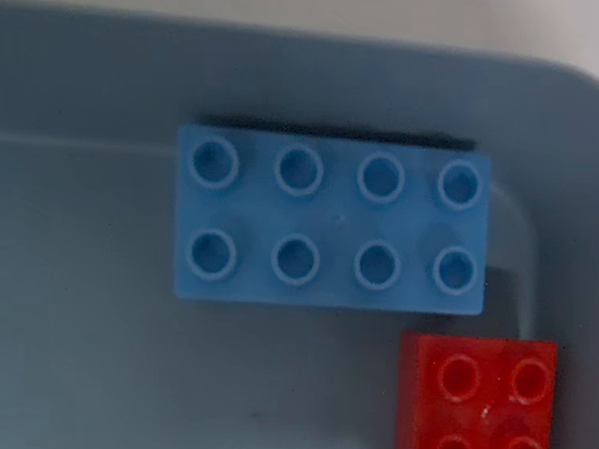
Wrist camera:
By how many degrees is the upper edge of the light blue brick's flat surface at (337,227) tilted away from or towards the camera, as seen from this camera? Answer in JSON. {"direction": "away", "degrees": 7}
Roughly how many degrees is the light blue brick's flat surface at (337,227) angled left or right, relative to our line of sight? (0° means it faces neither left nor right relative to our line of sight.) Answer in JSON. {"direction": "right", "degrees": 4}
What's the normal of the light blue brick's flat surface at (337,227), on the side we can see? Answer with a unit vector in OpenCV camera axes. (0.00, -0.13, -0.99)
